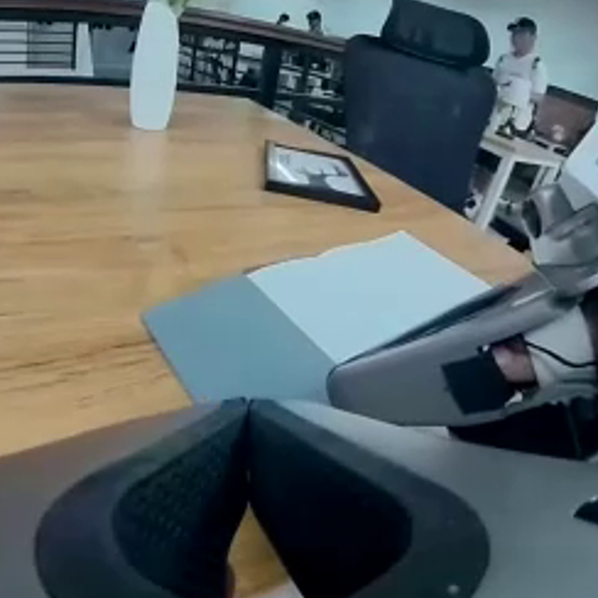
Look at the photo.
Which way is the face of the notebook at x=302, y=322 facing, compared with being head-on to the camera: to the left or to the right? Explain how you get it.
Normal (right, down, forward): (0.24, -0.76, -0.61)
Result: right
